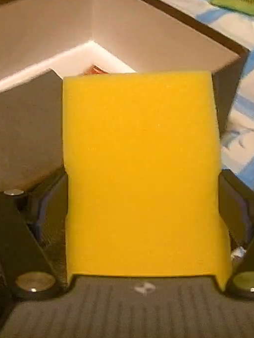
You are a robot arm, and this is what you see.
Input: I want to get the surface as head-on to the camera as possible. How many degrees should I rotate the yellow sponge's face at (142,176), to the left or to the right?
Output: 0°
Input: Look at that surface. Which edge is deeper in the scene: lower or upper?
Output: Upper
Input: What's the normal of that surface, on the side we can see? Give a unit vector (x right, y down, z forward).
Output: [-0.05, -0.17, -0.98]
